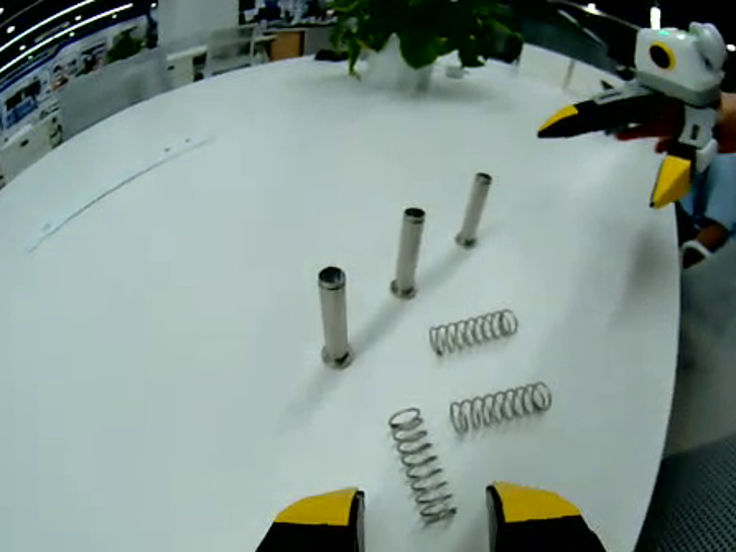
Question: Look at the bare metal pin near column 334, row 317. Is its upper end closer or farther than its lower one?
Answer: closer

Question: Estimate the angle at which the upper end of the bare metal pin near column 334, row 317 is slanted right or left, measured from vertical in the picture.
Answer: left by 5°

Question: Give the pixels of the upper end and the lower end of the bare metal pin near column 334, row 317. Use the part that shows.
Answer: column 331, row 266 and column 339, row 368

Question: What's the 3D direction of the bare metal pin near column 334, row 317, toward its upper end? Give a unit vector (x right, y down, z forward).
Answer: x=0.03, y=-0.74, z=-0.67

